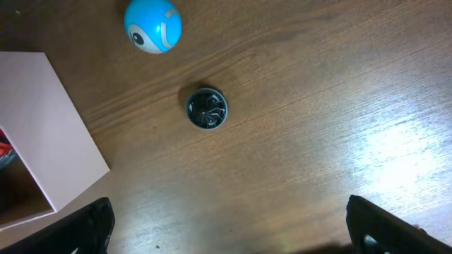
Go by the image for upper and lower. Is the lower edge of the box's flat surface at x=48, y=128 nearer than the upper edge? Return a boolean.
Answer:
true
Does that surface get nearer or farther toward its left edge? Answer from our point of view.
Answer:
nearer
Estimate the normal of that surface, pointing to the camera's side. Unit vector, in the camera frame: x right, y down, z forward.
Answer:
(0.92, -0.35, -0.18)
